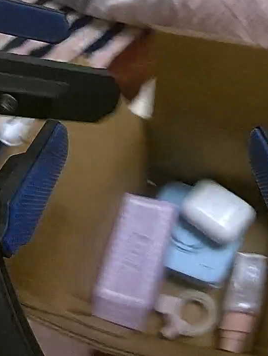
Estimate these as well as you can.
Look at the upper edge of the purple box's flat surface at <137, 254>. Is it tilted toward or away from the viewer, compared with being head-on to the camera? Away from the viewer
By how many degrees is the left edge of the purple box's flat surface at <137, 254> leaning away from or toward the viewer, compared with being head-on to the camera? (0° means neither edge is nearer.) 2° away from the viewer
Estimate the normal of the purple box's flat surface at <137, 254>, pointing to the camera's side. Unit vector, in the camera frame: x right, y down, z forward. (-0.04, -0.42, -0.91)
